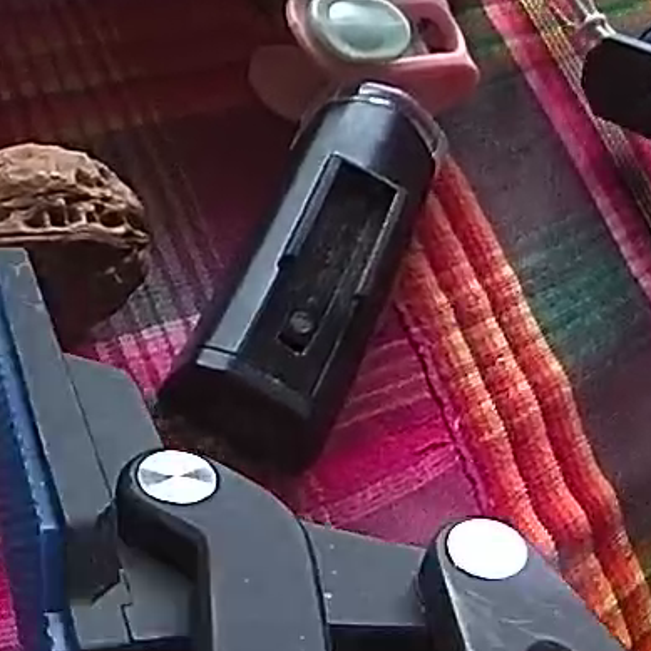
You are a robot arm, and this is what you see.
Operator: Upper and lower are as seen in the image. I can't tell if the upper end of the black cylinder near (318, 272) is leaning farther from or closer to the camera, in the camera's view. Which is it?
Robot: farther from the camera
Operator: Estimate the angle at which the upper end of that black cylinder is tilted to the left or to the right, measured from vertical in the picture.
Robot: to the right by 24°
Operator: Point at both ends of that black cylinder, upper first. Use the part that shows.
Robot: (394, 89) and (231, 449)
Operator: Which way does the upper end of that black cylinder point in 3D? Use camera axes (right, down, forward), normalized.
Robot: x=0.35, y=-0.78, z=0.52
